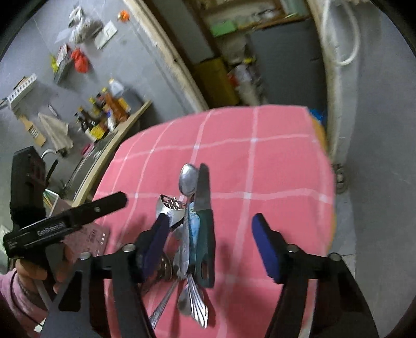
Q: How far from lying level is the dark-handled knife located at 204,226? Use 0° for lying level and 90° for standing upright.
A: 2°.
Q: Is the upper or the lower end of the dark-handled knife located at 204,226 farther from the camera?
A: The upper end.
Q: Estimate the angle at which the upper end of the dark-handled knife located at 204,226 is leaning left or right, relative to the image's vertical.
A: Left by 2°.
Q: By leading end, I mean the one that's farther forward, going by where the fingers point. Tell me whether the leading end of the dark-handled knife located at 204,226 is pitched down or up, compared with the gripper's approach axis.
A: Up.
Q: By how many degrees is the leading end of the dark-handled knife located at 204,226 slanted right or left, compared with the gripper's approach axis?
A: Left by 3°.
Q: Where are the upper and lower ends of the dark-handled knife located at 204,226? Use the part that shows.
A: 202,163 and 206,287
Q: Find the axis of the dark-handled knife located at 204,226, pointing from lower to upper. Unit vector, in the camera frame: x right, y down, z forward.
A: [-0.03, -0.69, 0.72]
